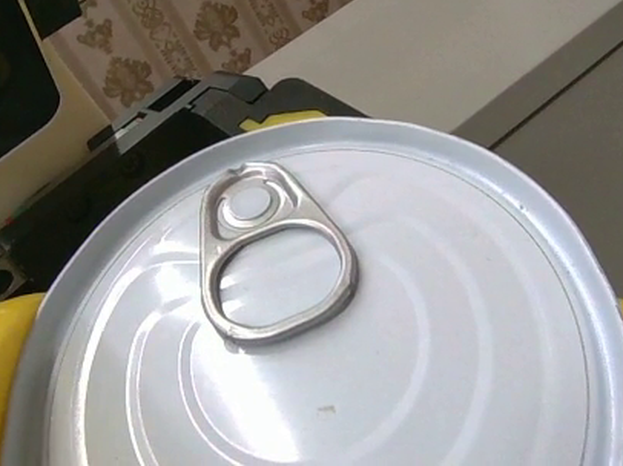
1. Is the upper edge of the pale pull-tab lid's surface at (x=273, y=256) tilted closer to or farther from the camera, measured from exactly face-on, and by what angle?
farther from the camera by 31 degrees
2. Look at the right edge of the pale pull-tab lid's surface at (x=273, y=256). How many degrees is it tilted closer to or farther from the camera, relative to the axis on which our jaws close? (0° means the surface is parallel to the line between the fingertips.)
closer to the camera by 15 degrees
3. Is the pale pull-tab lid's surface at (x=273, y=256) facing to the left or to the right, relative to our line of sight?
to the left
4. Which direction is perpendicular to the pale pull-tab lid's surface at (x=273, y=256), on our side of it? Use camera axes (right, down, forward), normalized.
x=-0.27, y=-0.51, z=-0.82
